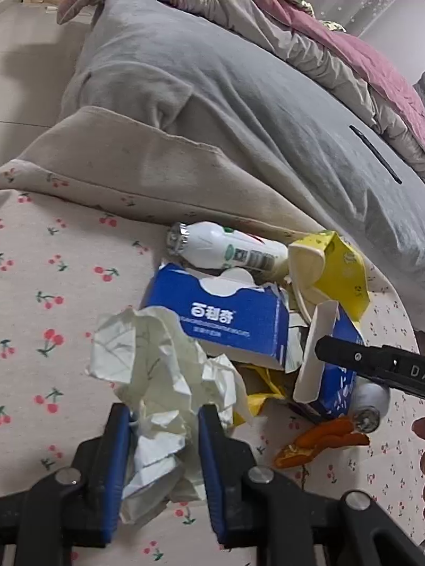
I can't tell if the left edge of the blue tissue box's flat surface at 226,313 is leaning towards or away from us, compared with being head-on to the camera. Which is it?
towards us
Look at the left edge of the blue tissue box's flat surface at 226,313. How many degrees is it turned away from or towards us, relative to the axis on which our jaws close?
0 degrees
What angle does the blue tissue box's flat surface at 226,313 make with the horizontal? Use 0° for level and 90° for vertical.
24 degrees
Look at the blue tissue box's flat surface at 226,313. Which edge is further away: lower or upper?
the upper edge
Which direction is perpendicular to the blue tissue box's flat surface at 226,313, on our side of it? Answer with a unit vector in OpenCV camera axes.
(0.13, -0.61, -0.78)
